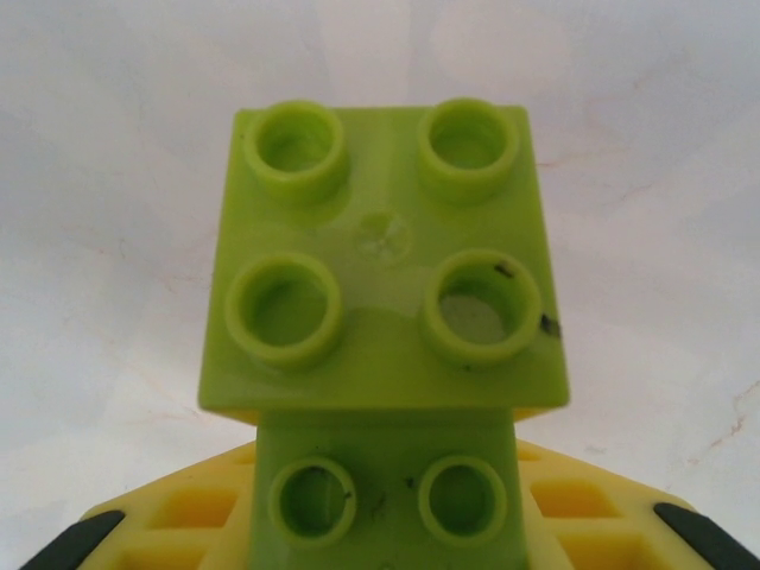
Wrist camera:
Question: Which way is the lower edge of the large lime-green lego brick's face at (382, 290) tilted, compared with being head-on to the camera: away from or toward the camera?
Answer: toward

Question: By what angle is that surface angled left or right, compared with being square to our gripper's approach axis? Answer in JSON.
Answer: {"direction": "right", "degrees": 1}

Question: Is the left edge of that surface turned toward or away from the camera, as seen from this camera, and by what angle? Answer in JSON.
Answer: {"direction": "none", "degrees": 0}

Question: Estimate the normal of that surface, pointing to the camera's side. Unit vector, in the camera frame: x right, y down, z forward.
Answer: [-0.01, -0.31, -0.95]

